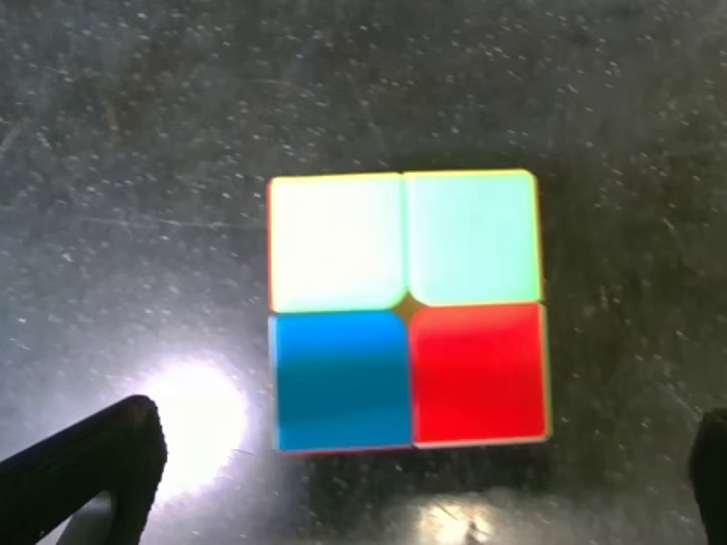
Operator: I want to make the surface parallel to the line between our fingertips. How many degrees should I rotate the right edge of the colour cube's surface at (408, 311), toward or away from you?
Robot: turn it 2° toward me
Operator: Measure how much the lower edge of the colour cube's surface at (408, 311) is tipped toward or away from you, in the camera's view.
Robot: 5° away
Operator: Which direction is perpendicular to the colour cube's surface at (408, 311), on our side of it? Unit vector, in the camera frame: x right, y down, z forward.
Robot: [-0.09, 0.02, -1.00]
